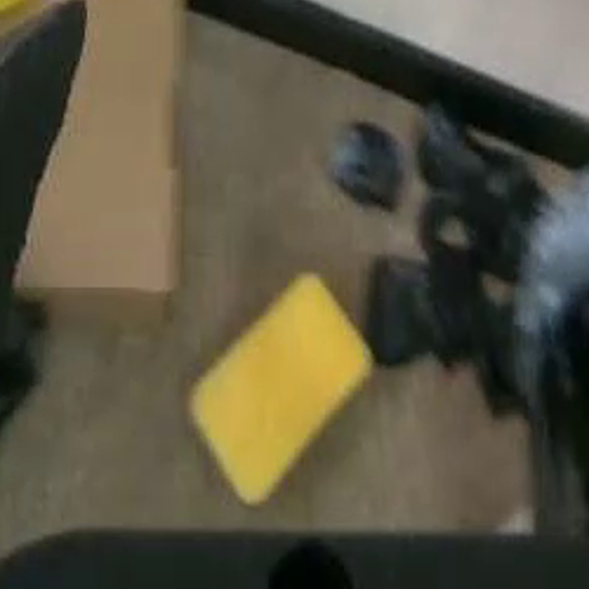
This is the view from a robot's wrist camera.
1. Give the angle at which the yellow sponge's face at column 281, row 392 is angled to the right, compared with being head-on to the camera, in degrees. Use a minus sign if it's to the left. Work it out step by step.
Normal (right, down, forward): (0.21, -0.23, -0.95)
Result: 11
